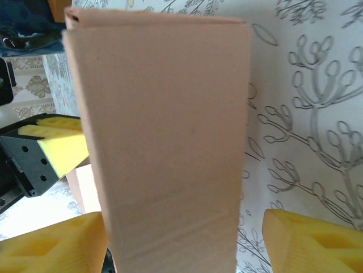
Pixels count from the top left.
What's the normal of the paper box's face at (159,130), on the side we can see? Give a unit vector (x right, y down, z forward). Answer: x=0.41, y=0.35, z=-0.84
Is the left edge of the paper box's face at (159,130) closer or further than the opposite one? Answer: Closer
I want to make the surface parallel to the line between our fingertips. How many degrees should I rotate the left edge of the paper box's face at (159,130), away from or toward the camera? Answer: Turn it 24° away from the camera
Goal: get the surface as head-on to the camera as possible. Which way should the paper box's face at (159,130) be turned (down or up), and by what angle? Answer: Turn it 20° up
